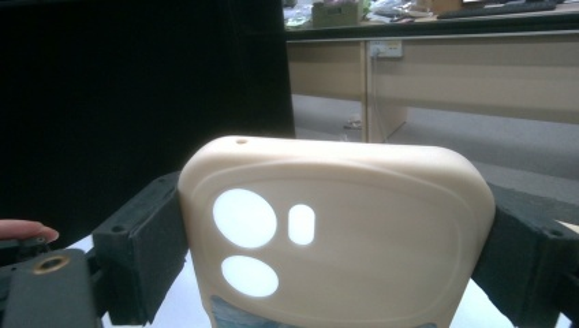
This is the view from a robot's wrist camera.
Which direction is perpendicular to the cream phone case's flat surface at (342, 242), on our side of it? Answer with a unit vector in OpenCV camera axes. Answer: [-0.16, 0.33, -0.93]
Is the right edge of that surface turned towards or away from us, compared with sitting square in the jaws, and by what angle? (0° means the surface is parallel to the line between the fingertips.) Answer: Towards by 9 degrees.
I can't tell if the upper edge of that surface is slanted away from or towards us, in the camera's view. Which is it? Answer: Towards.
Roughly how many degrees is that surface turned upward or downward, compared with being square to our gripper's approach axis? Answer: Down by 3 degrees.
